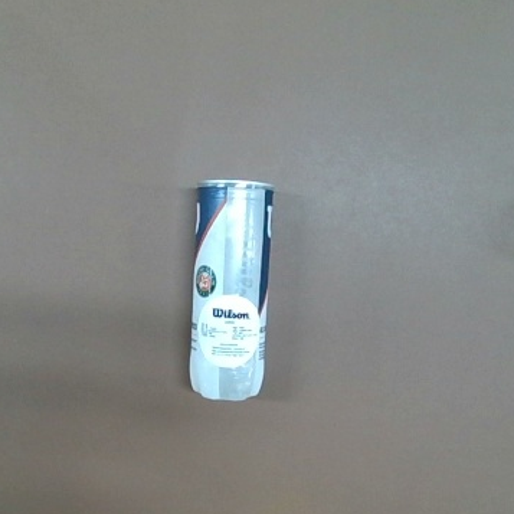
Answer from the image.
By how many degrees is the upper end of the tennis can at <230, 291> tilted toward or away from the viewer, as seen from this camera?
Toward by 5 deg
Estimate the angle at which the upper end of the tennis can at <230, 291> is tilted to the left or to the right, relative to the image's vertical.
Right by 2 deg
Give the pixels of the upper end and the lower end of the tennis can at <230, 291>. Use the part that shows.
<234, 180> and <225, 400>
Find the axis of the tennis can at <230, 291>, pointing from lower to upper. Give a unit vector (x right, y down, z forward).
(0.05, -1.00, -0.02)
